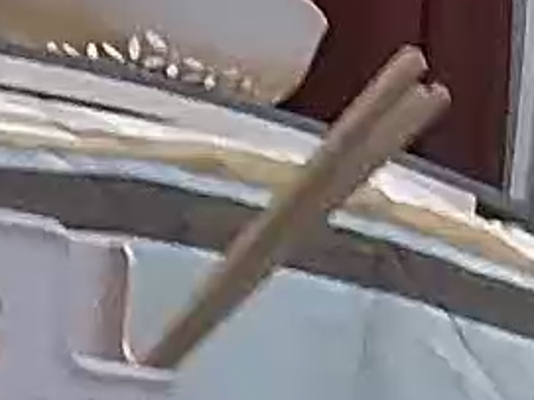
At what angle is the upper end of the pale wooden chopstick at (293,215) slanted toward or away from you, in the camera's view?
6 degrees away
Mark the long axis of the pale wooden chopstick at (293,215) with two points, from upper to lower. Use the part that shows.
(435,66) and (151,371)
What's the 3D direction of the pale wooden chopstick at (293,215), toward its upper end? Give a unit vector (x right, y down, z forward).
(0.66, -0.75, 0.10)
